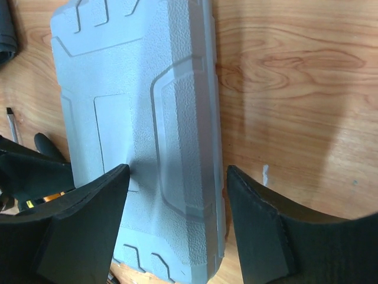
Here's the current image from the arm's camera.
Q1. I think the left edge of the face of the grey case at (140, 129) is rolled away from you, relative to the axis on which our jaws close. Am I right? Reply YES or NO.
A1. YES

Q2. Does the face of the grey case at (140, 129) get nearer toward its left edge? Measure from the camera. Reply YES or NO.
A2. NO

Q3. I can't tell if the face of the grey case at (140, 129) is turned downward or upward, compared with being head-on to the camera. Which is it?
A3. downward

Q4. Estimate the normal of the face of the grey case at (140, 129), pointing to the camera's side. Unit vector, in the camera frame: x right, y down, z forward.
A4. x=-0.46, y=0.18, z=-0.87

